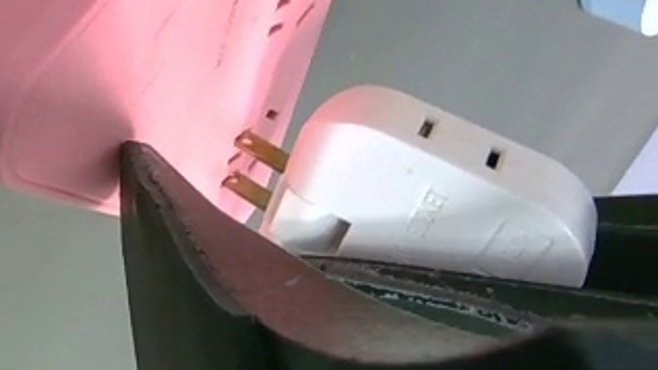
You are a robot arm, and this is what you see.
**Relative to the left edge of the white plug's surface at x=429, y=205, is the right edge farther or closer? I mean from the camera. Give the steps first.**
Normal (right, down, forward): (-0.21, 0.53, -0.82)
Result: Closer.

